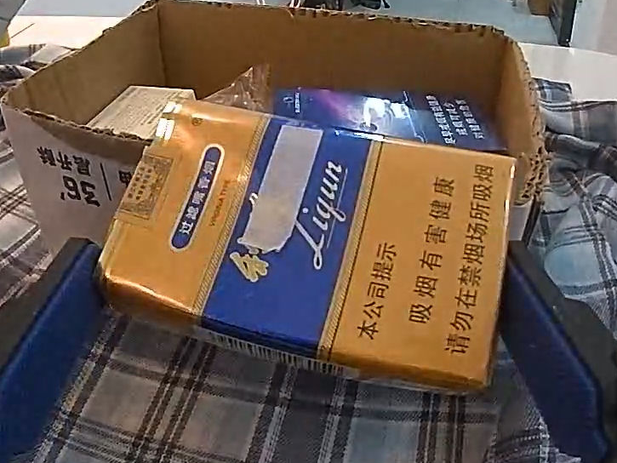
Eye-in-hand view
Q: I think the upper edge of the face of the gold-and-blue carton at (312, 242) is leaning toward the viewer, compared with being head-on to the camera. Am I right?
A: No
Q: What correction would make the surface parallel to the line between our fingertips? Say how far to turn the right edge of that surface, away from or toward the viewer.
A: Turn it away from the viewer by 7°
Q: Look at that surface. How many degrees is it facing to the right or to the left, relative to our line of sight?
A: To the left by 4°
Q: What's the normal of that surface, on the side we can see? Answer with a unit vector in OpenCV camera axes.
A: [-0.08, -0.32, -0.94]
